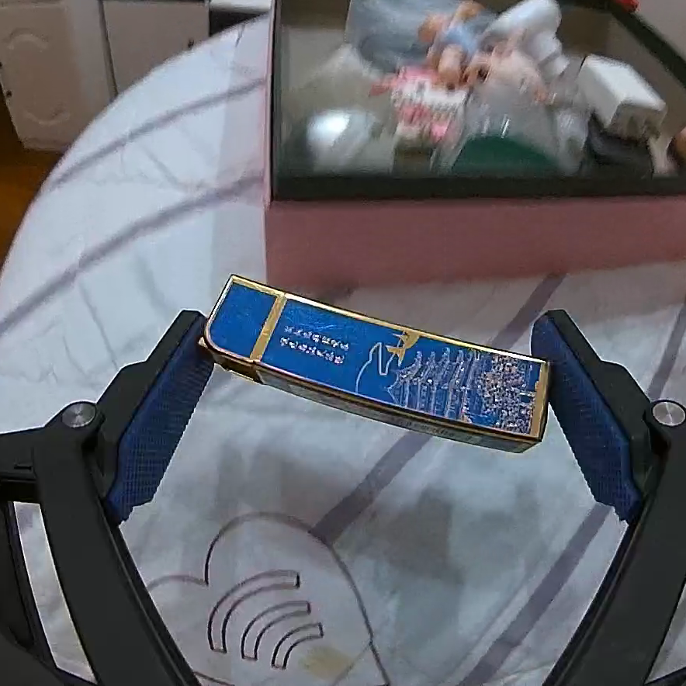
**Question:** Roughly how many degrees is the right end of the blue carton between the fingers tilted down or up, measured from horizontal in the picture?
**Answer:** down by 17°

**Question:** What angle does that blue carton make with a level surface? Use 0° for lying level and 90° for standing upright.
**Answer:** 2°

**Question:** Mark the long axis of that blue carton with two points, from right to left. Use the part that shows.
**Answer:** <549, 415> and <210, 309>

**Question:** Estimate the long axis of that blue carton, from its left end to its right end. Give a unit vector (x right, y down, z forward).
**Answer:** (0.95, 0.32, -0.07)

